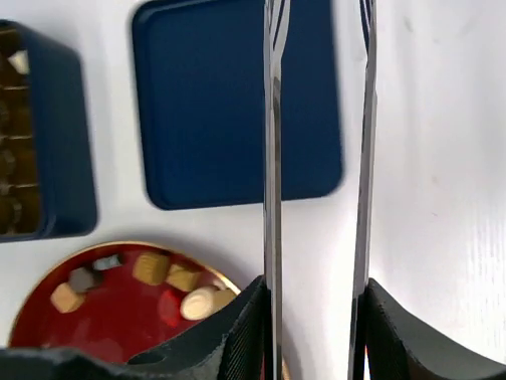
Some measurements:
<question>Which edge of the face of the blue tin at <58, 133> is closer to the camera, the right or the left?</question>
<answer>left</answer>
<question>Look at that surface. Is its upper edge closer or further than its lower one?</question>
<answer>further</answer>
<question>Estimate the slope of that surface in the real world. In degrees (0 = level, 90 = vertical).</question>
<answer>89 degrees</answer>
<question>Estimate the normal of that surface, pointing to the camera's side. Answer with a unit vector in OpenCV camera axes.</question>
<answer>[0.93, -0.10, -0.34]</answer>
